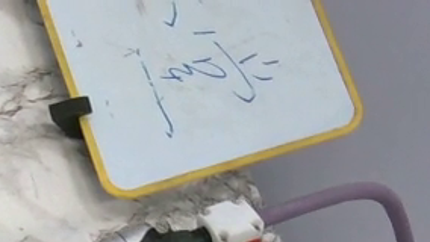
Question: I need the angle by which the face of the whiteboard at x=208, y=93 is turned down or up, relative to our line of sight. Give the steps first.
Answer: Normal (right, down, forward): x=0.25, y=-0.50, z=-0.83
Result: up by 33 degrees

